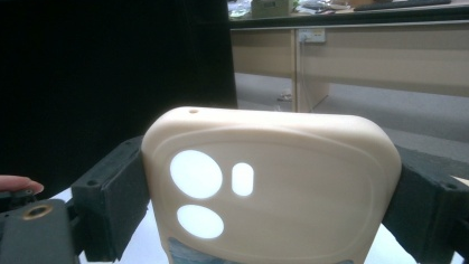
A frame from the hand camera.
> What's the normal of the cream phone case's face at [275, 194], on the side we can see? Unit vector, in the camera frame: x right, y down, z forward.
x=-0.15, y=0.34, z=-0.93
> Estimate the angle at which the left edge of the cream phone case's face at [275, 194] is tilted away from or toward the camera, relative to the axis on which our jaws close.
9° away from the camera
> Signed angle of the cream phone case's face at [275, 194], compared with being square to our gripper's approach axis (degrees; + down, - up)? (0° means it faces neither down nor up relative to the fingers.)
3
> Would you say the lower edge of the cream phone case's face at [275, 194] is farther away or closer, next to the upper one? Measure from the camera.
Farther away
